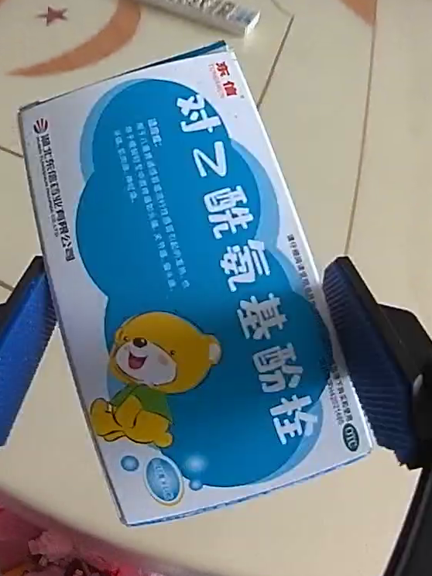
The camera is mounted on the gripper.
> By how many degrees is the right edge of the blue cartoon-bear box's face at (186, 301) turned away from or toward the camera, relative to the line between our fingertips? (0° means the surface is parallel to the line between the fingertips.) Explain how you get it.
Normal (right, down, forward): (0.01, -0.11, -0.99)
Line between the fingertips: (1.00, -0.01, 0.06)
Result: toward the camera by 3 degrees
